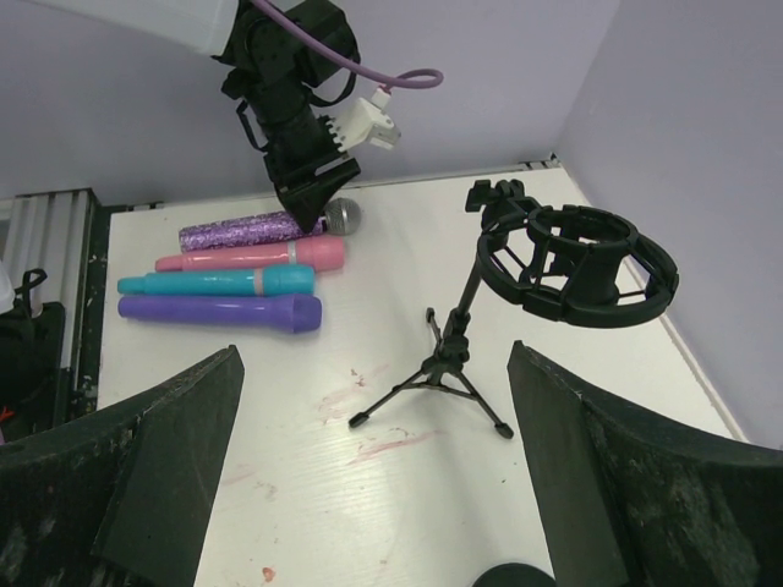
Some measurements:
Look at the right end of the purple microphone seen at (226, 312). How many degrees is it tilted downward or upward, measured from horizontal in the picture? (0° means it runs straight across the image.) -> 2° down
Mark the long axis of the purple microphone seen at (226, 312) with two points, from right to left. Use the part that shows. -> (321, 315) and (118, 307)
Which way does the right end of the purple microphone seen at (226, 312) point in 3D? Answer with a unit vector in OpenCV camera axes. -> [1.00, 0.04, 0.00]
